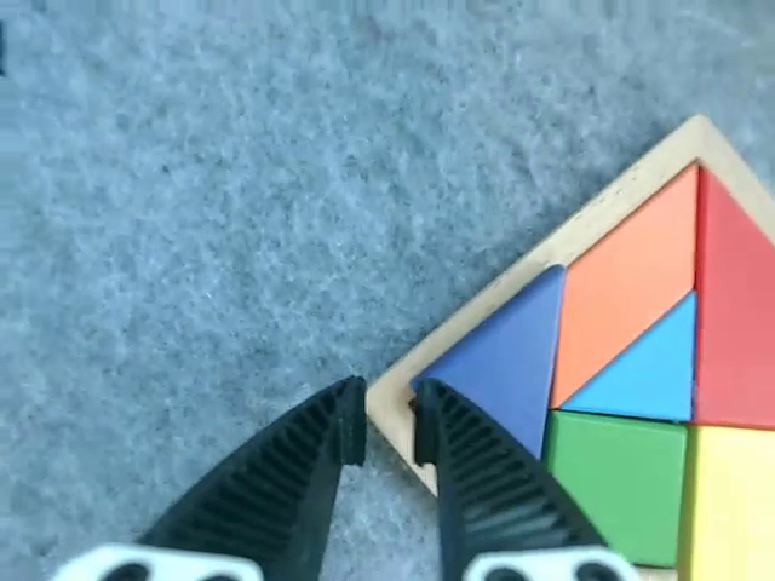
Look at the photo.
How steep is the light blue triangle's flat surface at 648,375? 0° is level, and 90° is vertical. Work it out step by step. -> Normal (right, down, forward): x=0.00, y=-0.10, z=-0.99
Up: x=0.04, y=-0.07, z=-1.00
Result: 3 deg
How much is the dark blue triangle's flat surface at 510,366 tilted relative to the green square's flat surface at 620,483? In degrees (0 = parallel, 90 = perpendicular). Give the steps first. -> Normal (right, down, forward): x=-0.08, y=-0.07, z=-0.99
Other normal: x=0.02, y=-0.05, z=-1.00
Result: 6 deg
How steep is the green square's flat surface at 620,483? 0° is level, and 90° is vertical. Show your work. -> Normal (right, down, forward): x=0.02, y=-0.05, z=-1.00
Up: x=0.04, y=-0.07, z=-1.00
Result: 2 deg
